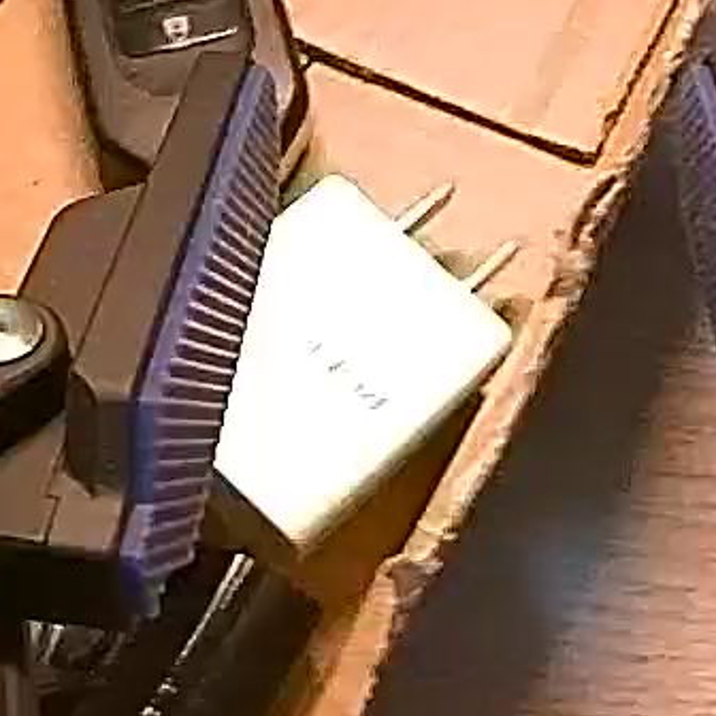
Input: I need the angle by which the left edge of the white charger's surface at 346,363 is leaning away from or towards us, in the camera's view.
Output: 3° towards
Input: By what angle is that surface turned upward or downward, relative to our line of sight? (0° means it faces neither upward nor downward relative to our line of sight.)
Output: 21° up
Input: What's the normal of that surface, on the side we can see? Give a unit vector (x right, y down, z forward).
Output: [0.06, -0.36, -0.93]
